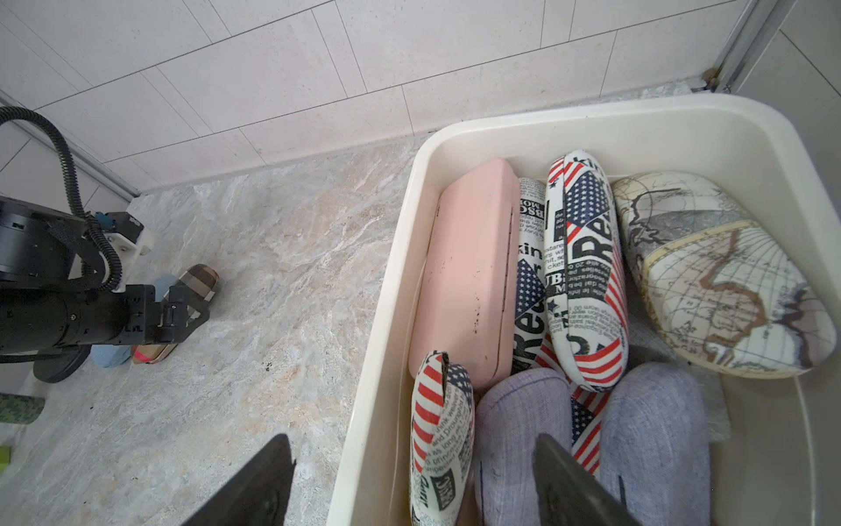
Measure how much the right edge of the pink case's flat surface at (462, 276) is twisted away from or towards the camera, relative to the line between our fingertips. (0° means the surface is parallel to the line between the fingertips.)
towards by 45 degrees
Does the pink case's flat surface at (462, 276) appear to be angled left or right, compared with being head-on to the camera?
left
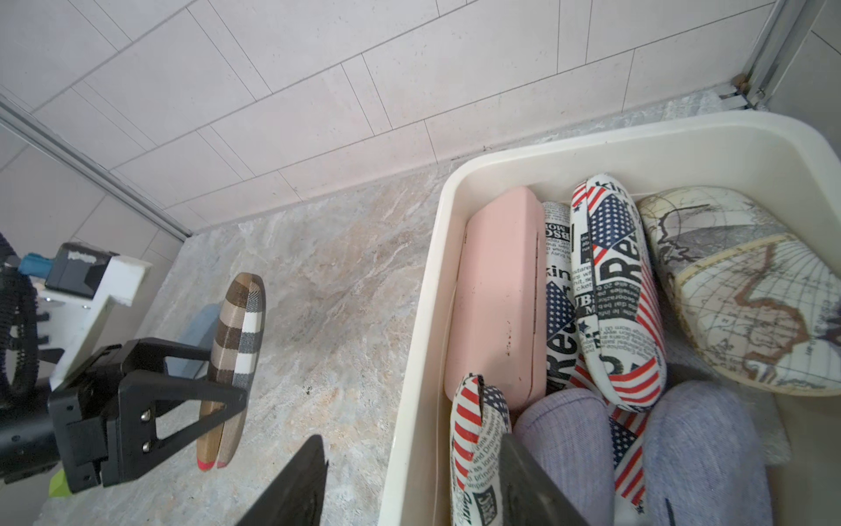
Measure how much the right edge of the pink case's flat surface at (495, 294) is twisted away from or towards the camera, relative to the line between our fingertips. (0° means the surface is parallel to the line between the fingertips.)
towards by 52 degrees
